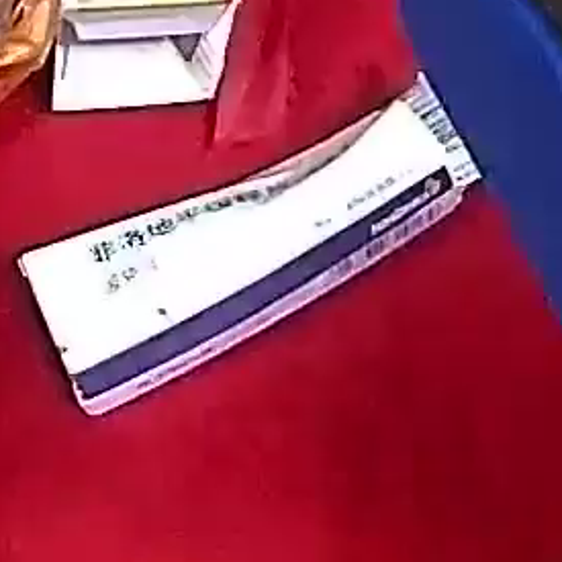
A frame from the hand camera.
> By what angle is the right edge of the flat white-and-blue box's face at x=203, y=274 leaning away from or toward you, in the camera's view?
3 deg away.
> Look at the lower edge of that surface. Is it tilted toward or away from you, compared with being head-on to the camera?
Toward.
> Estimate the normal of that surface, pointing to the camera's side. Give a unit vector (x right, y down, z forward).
x=0.10, y=-0.39, z=-0.91
